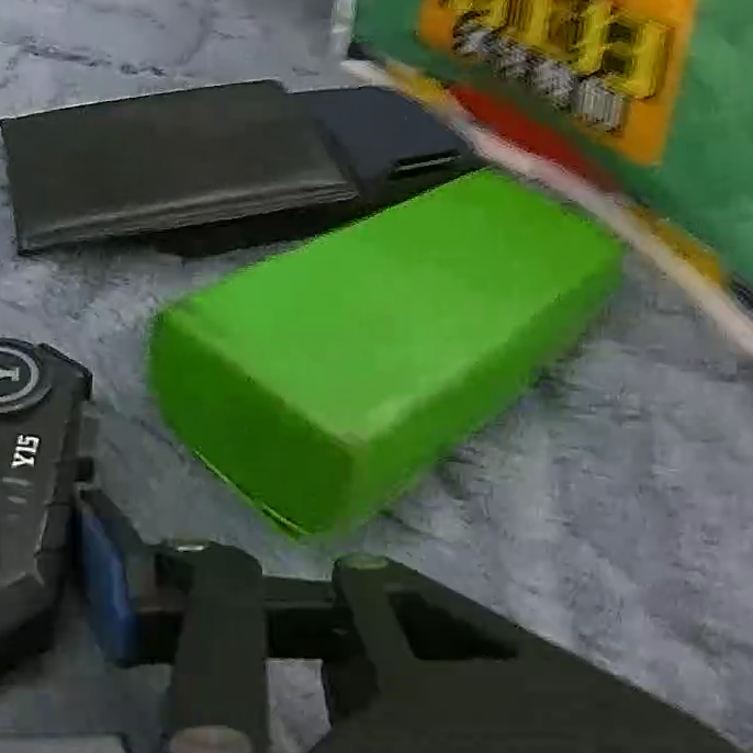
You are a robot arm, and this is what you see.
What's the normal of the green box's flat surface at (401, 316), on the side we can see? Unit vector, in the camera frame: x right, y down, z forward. [0.29, -0.73, -0.62]
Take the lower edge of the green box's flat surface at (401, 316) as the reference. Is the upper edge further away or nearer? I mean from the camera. Further away
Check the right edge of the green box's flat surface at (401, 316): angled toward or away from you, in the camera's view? Away
